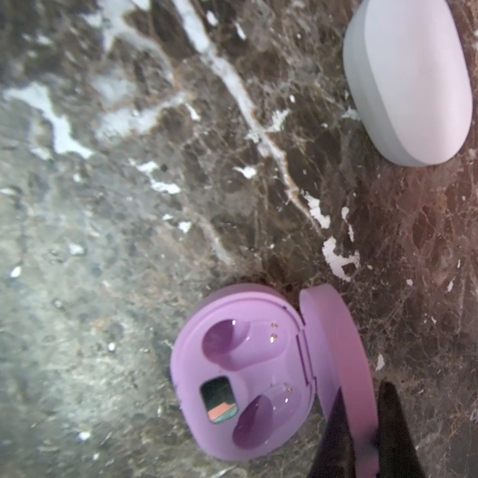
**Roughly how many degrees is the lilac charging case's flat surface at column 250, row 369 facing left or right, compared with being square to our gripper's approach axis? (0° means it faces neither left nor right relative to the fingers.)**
right by 29°

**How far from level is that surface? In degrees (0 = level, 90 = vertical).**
2°

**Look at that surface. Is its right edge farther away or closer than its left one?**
farther away

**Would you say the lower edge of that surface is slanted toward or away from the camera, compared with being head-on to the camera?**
away

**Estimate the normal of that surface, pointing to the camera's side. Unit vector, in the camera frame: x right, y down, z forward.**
(0.09, 0.17, -0.98)

